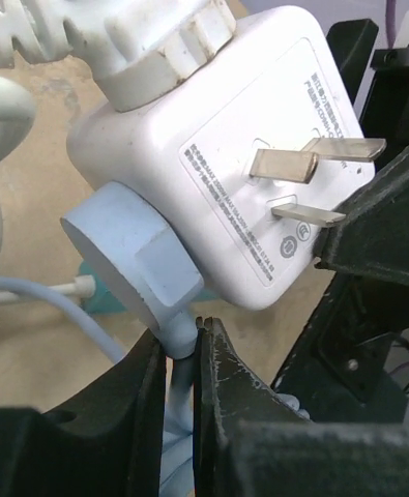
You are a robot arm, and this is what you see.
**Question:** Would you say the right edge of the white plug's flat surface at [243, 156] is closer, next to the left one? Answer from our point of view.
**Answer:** No.

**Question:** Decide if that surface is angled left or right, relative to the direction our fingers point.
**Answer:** Right.

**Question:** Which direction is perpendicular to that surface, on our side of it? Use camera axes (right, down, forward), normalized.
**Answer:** x=0.47, y=0.18, z=-0.87

